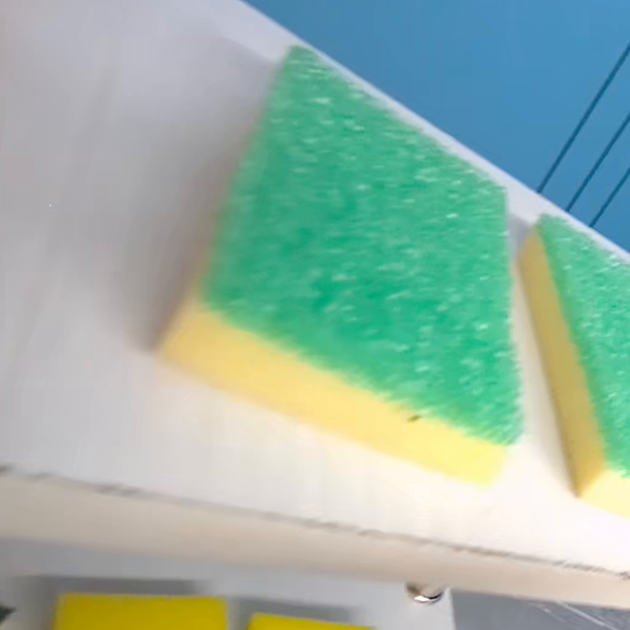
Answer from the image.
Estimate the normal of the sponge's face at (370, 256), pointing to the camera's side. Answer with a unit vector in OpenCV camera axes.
x=0.35, y=-0.71, z=-0.61
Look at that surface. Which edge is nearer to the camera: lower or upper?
The lower edge
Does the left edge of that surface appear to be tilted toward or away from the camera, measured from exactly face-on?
Toward the camera
